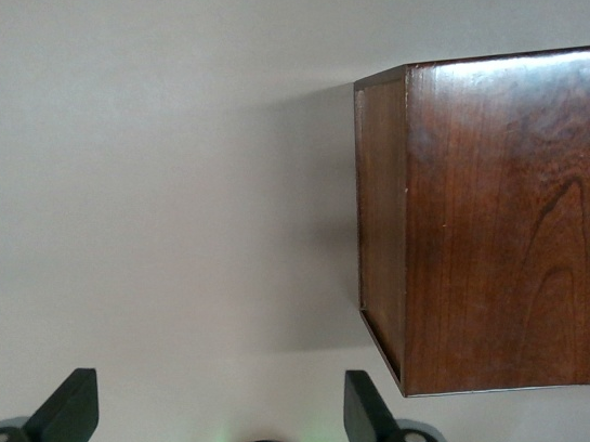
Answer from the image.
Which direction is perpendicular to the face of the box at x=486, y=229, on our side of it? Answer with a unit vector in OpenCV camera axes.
(0.09, 0.23, -0.97)
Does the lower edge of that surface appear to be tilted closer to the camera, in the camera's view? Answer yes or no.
no
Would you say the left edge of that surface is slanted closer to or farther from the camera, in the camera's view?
closer
